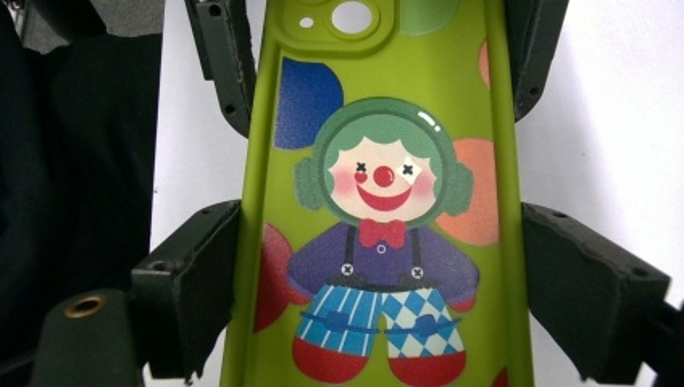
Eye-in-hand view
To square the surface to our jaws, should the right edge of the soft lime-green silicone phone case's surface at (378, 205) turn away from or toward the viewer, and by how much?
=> Turn it away from the viewer by 1°
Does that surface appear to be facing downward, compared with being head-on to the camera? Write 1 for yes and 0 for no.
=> 0
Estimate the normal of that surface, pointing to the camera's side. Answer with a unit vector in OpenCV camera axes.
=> (-0.02, -0.24, -0.97)
